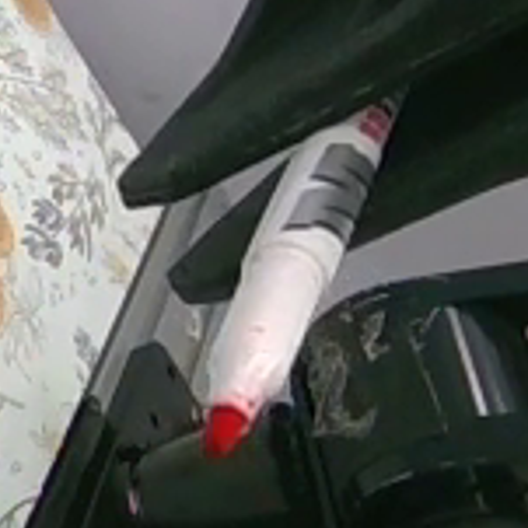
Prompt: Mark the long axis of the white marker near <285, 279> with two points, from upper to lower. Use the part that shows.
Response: <358, 95> and <214, 457>

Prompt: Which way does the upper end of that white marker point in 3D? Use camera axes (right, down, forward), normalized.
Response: (0.21, -0.53, 0.82)

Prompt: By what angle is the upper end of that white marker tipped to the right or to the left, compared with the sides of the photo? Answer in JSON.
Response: {"direction": "right", "degrees": 22}

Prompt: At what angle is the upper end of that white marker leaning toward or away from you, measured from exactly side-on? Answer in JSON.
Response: {"direction": "away", "degrees": 56}

